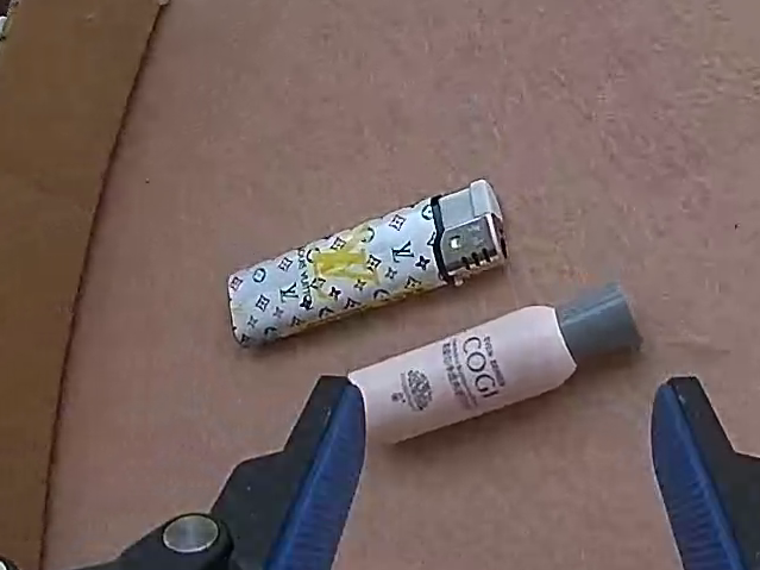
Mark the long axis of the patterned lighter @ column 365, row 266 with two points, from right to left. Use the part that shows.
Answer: column 503, row 215 and column 228, row 317
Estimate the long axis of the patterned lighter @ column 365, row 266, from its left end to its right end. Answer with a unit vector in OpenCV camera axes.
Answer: (0.88, -0.31, -0.37)
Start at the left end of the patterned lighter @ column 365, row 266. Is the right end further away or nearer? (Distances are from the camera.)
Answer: nearer
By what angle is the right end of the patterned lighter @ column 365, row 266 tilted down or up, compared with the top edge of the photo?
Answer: 20 degrees up
